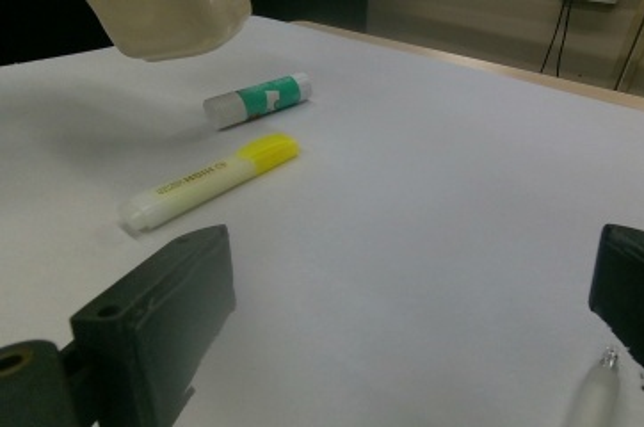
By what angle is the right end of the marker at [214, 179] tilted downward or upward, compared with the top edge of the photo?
26 degrees up
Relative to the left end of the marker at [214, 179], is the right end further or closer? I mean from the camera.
further
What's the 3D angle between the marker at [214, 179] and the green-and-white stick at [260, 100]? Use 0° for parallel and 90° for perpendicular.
6 degrees
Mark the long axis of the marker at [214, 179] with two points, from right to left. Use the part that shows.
[295, 139] and [121, 225]
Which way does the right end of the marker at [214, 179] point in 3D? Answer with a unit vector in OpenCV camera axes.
[0.69, -0.48, 0.53]
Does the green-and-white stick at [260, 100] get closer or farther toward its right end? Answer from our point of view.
farther
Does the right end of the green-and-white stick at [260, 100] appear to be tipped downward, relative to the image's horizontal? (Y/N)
N
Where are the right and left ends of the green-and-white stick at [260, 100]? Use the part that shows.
[310, 83] and [208, 118]
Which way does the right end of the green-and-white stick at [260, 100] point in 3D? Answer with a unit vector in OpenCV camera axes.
[0.77, -0.45, 0.45]
